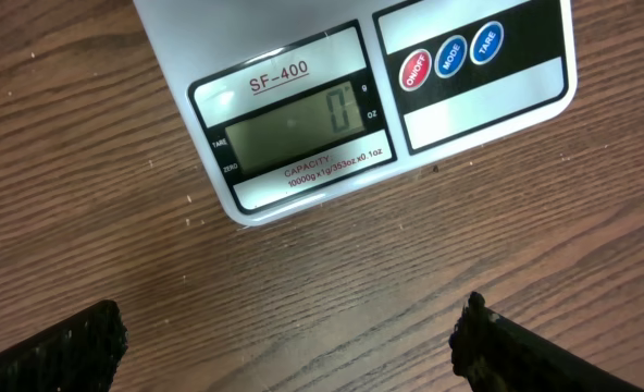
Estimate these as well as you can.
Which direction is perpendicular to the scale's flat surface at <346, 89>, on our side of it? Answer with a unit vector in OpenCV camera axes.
(0.13, 0.29, -0.95)

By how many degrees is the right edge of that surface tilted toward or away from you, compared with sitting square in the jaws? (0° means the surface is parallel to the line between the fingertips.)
away by 4 degrees

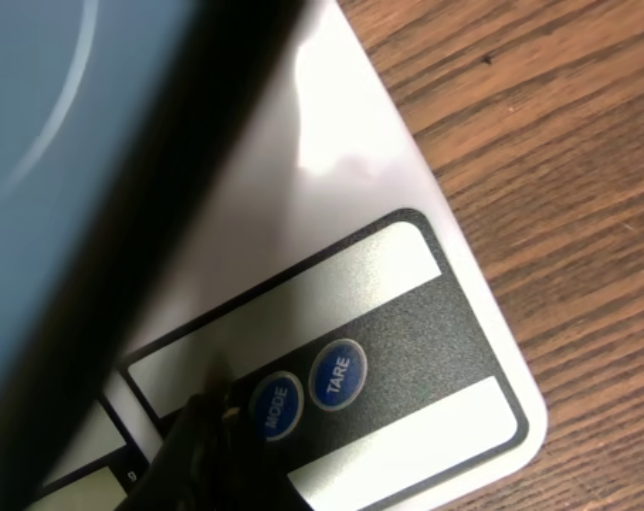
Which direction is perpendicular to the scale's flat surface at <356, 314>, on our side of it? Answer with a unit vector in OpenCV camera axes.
(0.15, 0.15, -0.98)

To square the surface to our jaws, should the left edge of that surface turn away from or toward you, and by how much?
turn it toward me by 3 degrees

